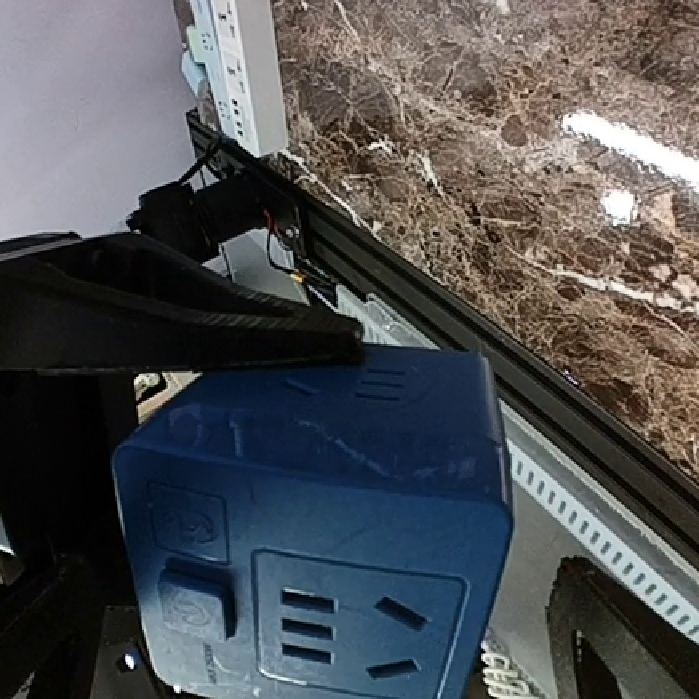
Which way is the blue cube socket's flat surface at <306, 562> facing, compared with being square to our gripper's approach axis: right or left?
Left
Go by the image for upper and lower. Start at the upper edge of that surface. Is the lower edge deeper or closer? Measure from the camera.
Deeper
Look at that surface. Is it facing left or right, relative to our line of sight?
Left
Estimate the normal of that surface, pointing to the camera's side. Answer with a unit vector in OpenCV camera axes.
[-0.19, 0.29, -0.94]
